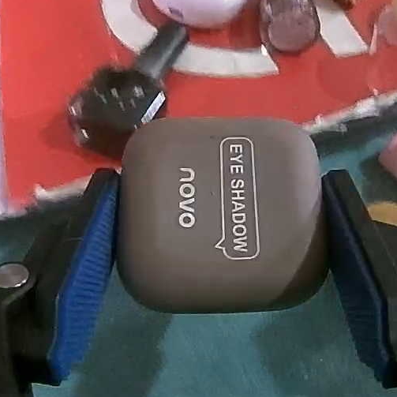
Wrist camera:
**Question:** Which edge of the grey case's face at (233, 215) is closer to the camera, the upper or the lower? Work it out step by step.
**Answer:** Normal (right, down, forward): x=0.01, y=-0.34, z=-0.94
Result: lower

